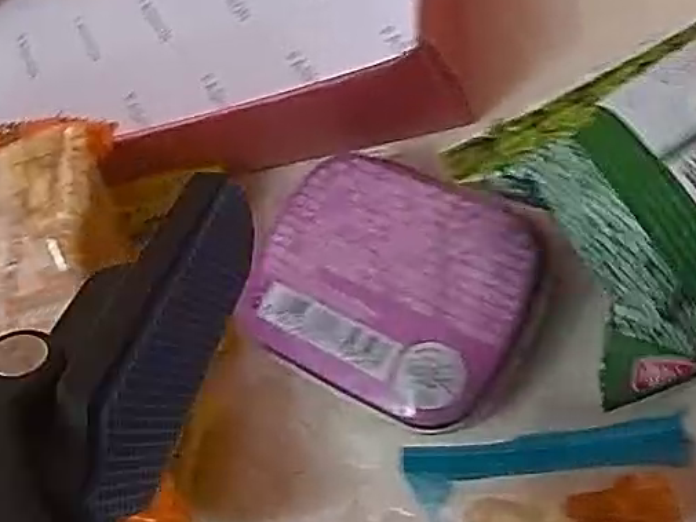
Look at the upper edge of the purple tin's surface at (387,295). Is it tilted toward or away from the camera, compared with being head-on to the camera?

Away

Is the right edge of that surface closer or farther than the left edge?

Closer

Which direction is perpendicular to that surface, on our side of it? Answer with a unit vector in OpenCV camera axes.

x=-0.40, y=-0.30, z=-0.86

